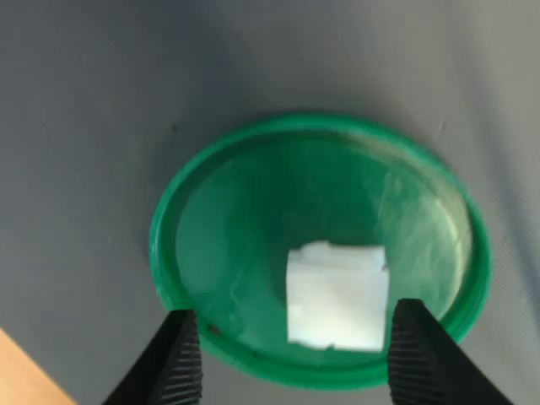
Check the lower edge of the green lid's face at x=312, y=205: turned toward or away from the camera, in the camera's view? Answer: Away
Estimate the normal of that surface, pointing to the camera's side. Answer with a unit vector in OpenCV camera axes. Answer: (-0.13, 0.50, -0.85)
